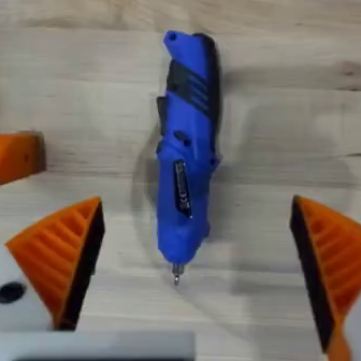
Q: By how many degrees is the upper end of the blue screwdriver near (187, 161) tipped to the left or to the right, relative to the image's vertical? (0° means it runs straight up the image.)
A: to the right by 4°
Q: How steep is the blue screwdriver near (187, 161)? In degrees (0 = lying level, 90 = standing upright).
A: 3°
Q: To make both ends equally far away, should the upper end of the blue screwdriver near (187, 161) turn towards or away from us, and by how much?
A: turn it away from us by 3°
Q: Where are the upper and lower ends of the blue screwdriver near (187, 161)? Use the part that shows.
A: (196, 32) and (178, 285)
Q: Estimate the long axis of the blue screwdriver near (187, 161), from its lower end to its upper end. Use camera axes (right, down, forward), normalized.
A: [0.07, -0.99, -0.09]
